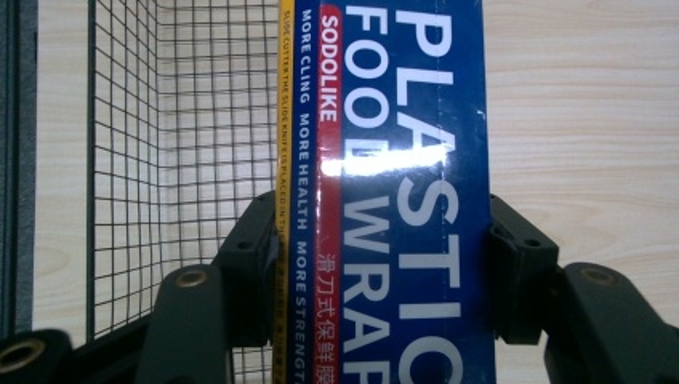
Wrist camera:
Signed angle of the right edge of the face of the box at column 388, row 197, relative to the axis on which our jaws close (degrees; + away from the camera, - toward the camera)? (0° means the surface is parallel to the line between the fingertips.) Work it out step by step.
Normal (right, down, forward): (0.12, -0.14, -0.98)
Line between the fingertips: (1.00, 0.00, 0.00)
Result: 7
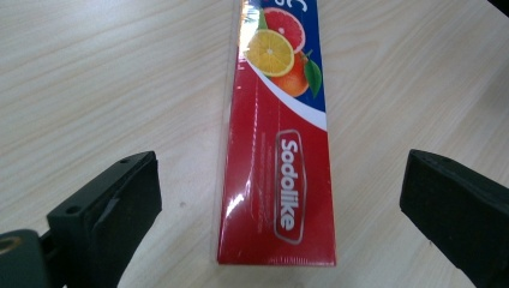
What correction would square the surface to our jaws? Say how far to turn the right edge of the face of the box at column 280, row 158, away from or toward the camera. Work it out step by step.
Normal (right, down, forward): (0.17, -0.30, -0.94)
Line between the fingertips: (1.00, 0.00, 0.00)
Result: turn it 10 deg toward the camera
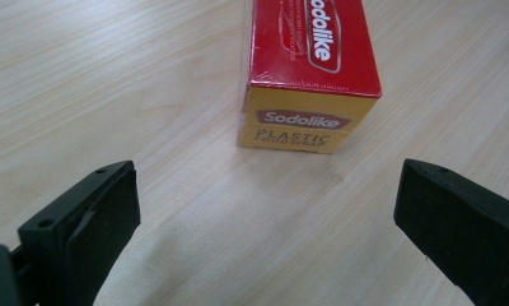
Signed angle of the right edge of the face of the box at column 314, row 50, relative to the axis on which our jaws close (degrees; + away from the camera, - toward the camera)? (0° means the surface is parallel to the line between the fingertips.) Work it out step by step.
Normal (right, down, forward): (0.12, -0.39, -0.91)
Line between the fingertips: (1.00, 0.00, 0.05)
Result: 4
